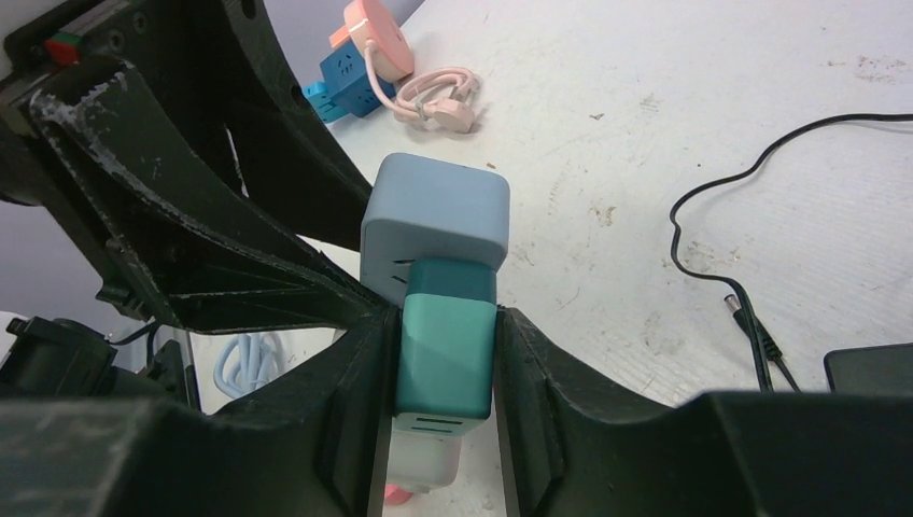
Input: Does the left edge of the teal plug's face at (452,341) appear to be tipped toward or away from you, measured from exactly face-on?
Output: Toward.
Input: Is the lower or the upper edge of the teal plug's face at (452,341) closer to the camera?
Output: Lower.
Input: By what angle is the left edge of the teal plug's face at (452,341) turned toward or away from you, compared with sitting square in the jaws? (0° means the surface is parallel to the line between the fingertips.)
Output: 8° toward.
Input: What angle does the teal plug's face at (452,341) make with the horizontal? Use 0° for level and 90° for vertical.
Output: 43°.
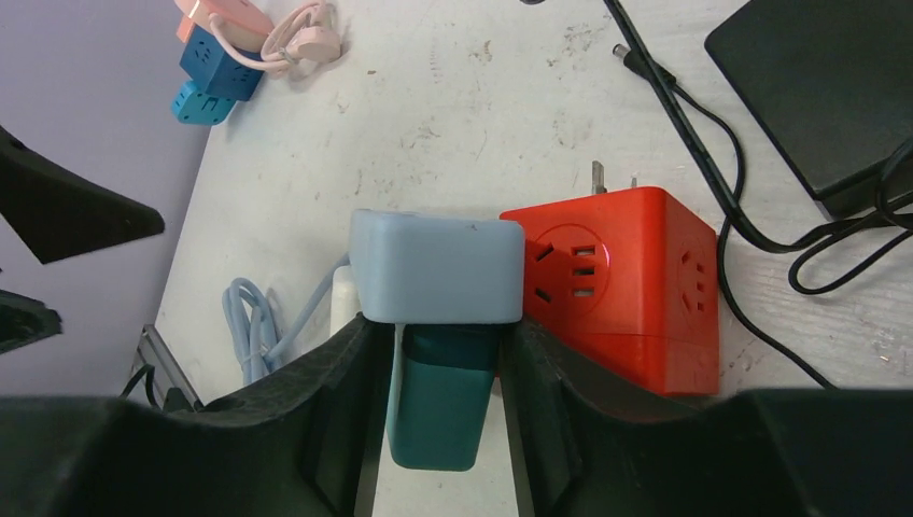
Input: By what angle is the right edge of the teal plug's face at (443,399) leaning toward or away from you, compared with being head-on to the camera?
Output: 5° away.
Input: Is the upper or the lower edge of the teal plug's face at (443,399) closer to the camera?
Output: Upper.
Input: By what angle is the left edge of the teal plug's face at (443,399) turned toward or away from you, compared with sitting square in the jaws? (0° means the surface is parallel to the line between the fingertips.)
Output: 5° toward.
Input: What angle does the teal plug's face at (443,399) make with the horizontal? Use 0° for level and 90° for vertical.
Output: 55°.
